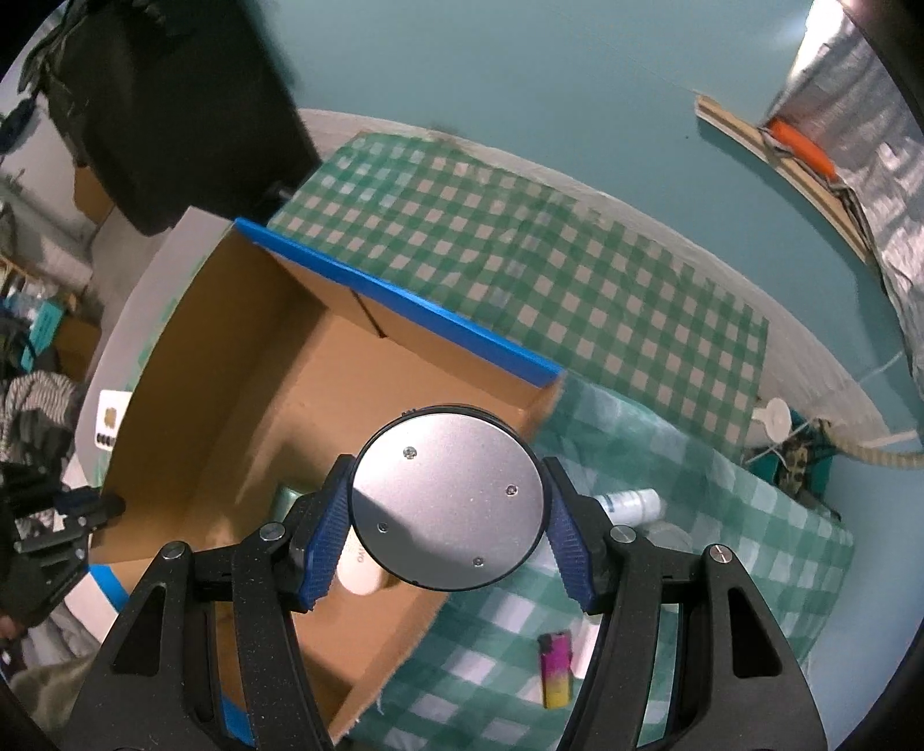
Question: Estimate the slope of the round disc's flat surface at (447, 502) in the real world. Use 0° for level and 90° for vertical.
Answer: 10 degrees

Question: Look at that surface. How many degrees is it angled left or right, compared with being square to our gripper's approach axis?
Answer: 4 degrees left

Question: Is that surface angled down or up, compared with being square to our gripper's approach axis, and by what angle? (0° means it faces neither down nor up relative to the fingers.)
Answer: 19 degrees up

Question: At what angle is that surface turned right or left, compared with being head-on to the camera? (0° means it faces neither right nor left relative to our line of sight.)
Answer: 4 degrees left

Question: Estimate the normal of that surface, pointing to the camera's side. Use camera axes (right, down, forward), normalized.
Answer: (-0.02, -0.08, -1.00)

